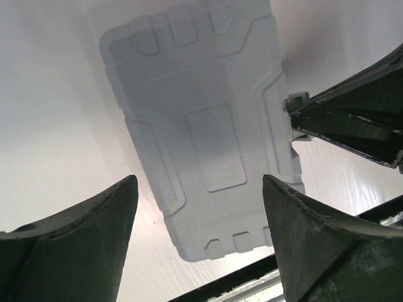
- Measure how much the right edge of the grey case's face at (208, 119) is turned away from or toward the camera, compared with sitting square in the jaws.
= 0 degrees
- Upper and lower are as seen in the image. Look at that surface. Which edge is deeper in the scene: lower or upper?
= The lower edge
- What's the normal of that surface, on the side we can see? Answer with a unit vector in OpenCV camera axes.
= [0.00, 0.31, -0.95]
